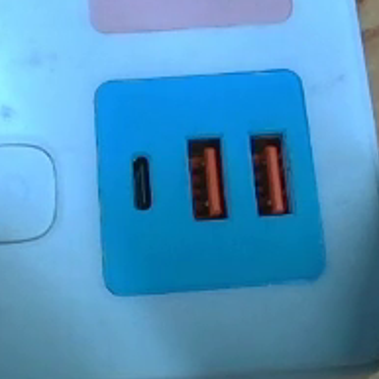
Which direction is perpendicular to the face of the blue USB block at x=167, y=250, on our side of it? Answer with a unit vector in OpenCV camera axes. [0.07, -0.18, -0.98]
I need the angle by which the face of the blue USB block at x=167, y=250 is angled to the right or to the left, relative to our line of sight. 3° right
